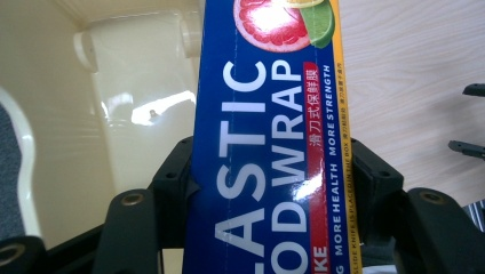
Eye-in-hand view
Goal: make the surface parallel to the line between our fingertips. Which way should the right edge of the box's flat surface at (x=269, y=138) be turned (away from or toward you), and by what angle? turn it 1 degree toward me
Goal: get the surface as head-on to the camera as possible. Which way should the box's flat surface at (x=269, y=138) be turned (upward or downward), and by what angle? turn it 15 degrees downward
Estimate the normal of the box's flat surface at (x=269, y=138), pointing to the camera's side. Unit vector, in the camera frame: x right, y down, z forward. (0.01, -0.27, -0.96)
